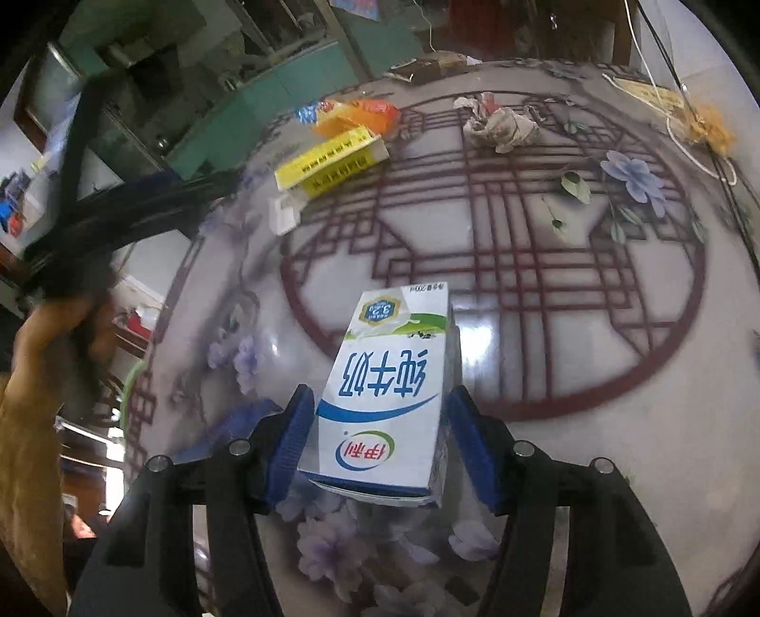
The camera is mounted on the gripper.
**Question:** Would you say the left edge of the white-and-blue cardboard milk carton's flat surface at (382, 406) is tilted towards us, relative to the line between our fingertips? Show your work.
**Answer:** Normal (right, down, forward): (-0.33, -0.69, -0.64)
Line between the fingertips: (1.00, 0.00, 0.00)
Result: No.

